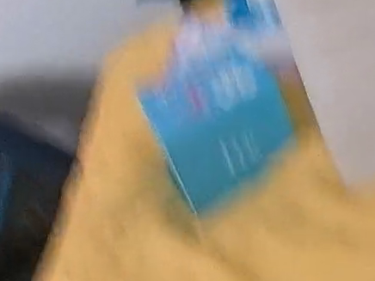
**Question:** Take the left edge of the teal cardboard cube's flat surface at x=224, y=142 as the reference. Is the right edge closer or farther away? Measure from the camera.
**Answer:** Farther away

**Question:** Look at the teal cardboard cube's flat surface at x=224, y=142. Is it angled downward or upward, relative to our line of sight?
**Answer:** Down

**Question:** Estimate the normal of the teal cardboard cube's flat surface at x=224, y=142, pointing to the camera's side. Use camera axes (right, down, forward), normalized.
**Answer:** [0.17, 0.26, -0.95]

